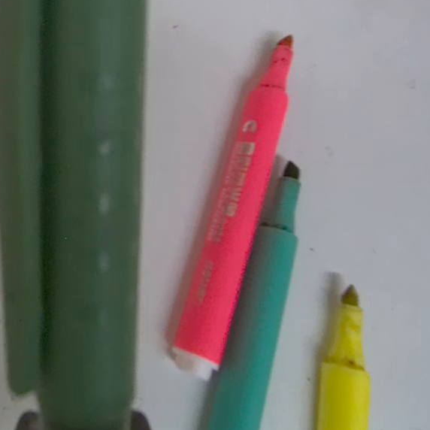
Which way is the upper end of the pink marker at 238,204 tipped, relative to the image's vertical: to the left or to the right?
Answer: right
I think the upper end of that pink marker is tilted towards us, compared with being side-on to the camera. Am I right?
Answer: no
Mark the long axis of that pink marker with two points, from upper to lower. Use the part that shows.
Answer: 284,34 and 192,373
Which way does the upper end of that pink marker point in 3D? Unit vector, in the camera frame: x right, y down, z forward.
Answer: (0.28, -0.92, 0.28)
